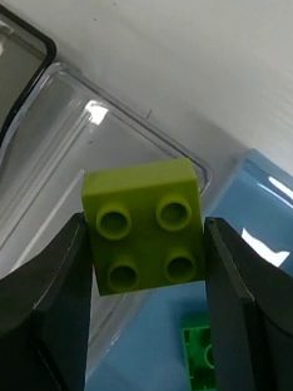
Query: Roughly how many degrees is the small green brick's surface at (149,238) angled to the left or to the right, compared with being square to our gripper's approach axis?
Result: 5° to the right
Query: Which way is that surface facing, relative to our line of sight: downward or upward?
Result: downward
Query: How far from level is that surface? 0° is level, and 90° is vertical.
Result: 19°
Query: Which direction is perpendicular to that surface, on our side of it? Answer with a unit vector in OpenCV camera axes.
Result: (0.06, 0.34, -0.94)
